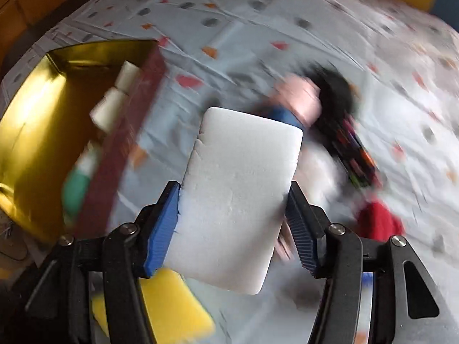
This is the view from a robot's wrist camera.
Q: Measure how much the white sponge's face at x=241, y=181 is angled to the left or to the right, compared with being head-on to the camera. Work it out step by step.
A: Normal (right, down, forward): [-0.06, -0.23, -0.97]
Result: 0 degrees
